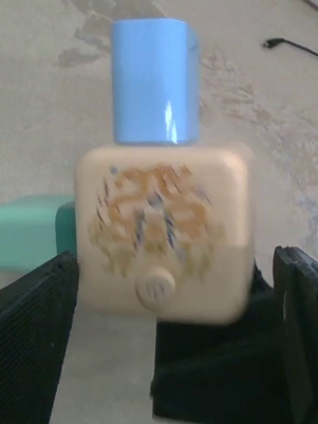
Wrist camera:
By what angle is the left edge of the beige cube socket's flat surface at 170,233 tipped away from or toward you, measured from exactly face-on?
Away from me by 9 degrees.

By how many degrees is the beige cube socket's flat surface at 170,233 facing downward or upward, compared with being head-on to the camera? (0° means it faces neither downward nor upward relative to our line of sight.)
Upward by 8 degrees.

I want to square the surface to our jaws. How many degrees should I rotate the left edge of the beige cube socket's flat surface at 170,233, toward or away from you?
Turn it toward me by 6 degrees.

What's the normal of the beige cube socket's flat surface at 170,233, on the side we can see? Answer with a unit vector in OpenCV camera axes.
[-0.19, -0.19, -0.96]

